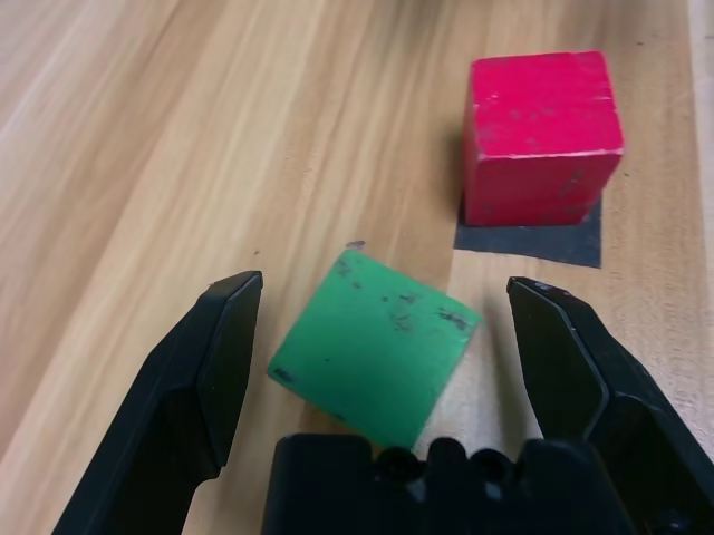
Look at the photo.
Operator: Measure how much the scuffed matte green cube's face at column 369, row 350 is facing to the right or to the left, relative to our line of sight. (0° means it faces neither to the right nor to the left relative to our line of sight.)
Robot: left by 5°
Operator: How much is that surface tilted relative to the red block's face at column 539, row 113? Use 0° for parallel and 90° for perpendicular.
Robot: 3°
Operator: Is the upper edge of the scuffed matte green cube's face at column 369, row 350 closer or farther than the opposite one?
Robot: farther
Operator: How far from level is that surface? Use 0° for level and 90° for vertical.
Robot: 3°
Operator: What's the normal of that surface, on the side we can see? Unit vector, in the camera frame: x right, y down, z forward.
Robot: [-0.11, -0.37, -0.92]
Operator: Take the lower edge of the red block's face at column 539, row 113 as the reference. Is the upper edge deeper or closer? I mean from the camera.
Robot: deeper
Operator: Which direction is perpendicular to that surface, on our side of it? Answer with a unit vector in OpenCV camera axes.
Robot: [-0.17, -0.36, -0.92]
